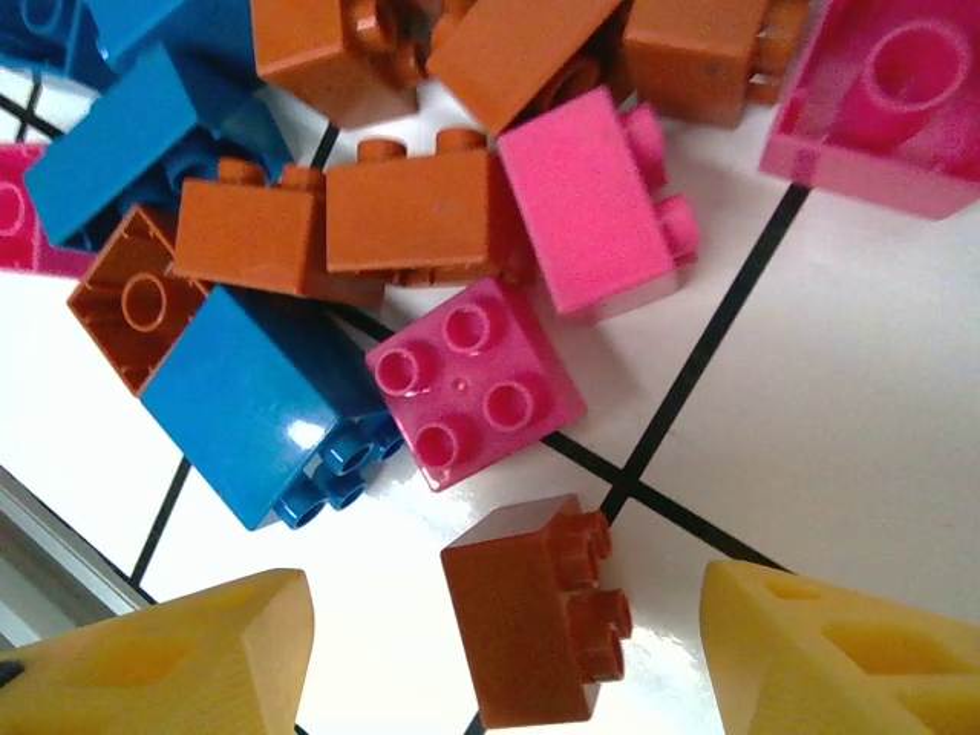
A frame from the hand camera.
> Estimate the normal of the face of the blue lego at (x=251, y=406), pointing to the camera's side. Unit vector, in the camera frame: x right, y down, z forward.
[-0.28, 0.01, -0.96]
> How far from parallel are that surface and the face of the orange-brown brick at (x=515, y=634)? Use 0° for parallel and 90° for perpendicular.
1 deg
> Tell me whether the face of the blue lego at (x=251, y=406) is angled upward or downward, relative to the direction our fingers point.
up
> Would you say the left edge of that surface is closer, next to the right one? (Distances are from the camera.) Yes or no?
no
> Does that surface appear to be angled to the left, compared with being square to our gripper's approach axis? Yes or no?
yes
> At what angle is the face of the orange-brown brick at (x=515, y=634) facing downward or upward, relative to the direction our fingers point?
26 deg up
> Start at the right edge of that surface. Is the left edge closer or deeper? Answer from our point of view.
deeper
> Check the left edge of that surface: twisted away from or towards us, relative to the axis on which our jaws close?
away
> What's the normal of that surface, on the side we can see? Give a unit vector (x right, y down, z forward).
[-0.29, 0.01, -0.96]
